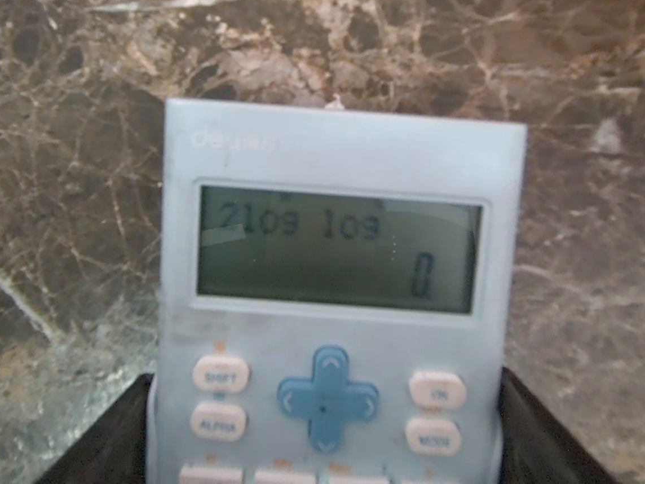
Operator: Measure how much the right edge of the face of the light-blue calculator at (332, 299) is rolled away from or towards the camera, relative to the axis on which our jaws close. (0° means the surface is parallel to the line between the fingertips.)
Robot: 2 degrees towards
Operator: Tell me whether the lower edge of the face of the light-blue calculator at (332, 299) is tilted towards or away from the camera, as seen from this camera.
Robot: away
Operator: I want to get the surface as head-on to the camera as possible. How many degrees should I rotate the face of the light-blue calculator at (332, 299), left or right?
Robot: turn it 1 degree left
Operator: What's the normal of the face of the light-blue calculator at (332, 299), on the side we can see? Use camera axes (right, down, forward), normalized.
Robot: (-0.01, 0.27, -0.96)
